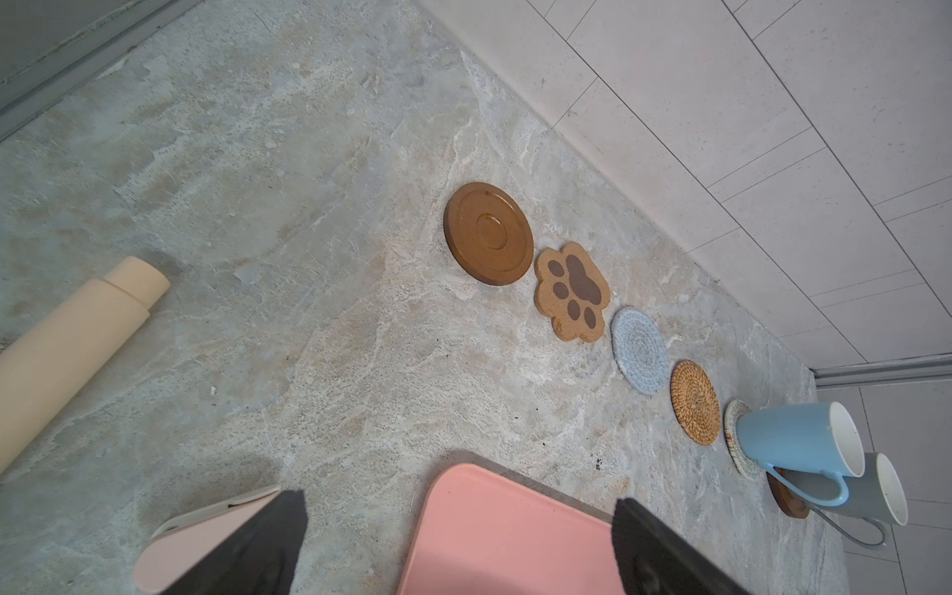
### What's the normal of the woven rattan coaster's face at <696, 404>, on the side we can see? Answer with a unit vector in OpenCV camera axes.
(0.50, -0.31, -0.81)

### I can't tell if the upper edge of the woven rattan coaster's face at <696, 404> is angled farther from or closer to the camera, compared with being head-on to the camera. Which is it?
Farther.

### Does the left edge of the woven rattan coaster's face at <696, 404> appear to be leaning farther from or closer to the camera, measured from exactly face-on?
Closer.

